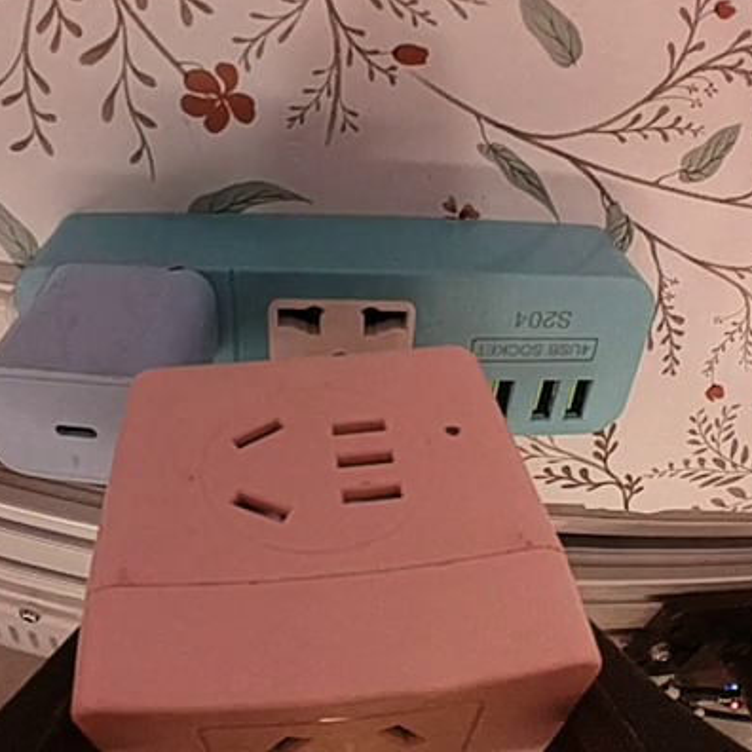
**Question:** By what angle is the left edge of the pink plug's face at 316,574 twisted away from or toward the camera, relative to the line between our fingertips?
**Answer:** 0 deg

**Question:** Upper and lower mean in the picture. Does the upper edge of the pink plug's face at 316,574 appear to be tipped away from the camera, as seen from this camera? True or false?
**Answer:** true

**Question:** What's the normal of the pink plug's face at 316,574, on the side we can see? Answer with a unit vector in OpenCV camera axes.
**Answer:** [0.02, -0.76, -0.65]

